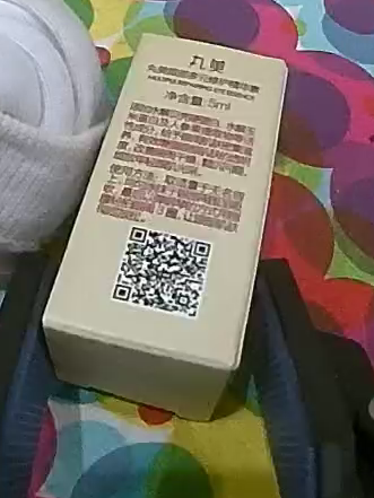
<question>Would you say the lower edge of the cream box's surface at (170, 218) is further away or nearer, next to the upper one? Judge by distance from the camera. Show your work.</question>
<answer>Normal (right, down, forward): [0.10, -0.39, -0.91]
Result: Nearer.</answer>
